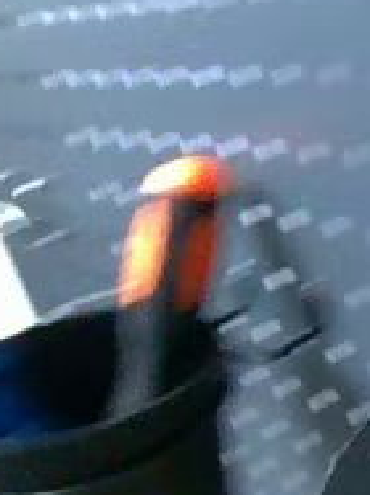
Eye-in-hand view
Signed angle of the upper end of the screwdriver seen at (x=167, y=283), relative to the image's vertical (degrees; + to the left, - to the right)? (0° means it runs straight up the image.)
-11
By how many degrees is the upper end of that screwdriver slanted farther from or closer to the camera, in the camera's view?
Farther by 17 degrees.
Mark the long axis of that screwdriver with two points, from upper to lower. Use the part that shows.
(x=193, y=155) and (x=140, y=417)
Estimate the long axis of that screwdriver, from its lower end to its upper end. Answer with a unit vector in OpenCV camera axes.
(0.16, -0.93, 0.32)
